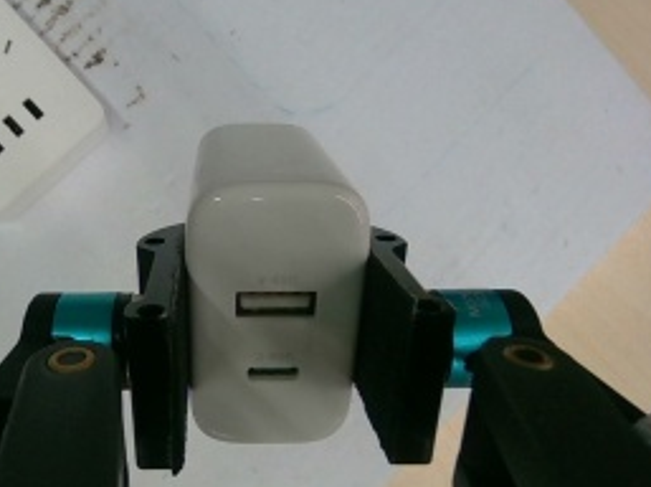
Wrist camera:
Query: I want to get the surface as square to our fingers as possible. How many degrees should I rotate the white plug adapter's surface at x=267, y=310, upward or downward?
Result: Turn it 3° upward.
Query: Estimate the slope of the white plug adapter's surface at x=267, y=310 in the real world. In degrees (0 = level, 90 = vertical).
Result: 23°.
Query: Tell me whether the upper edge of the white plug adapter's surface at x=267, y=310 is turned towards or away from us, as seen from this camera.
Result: Towards us.
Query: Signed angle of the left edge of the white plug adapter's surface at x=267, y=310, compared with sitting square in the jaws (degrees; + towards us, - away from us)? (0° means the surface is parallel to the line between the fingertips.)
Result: 2
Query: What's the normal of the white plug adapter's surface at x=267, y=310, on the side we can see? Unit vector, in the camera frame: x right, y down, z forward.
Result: x=0.22, y=0.31, z=-0.92
